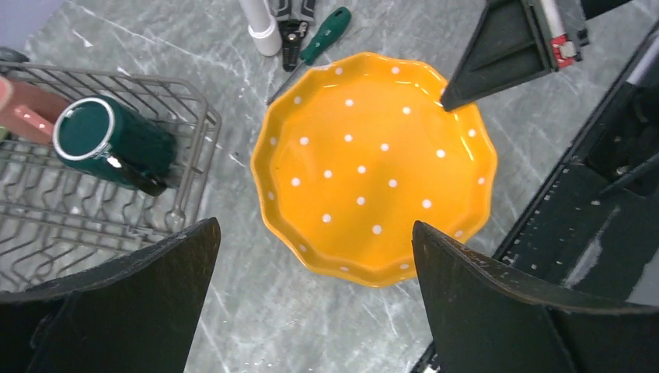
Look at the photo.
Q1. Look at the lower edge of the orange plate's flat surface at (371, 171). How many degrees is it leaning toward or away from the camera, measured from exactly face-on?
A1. Toward by 19 degrees

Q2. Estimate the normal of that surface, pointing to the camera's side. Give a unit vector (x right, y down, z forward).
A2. x=-0.03, y=-0.28, z=-0.96

